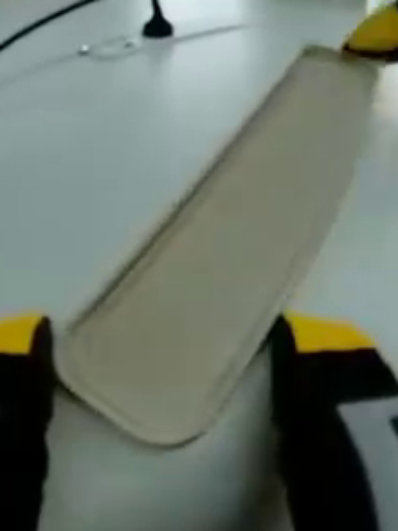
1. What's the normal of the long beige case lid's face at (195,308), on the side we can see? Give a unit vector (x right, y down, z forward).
[0.06, -0.60, -0.80]
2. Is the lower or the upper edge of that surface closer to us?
lower
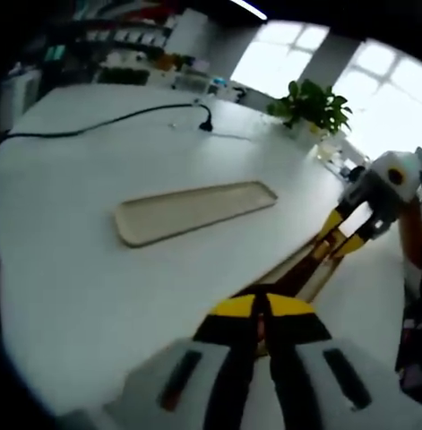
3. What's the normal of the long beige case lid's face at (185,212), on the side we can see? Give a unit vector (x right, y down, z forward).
[0.29, -0.71, -0.64]
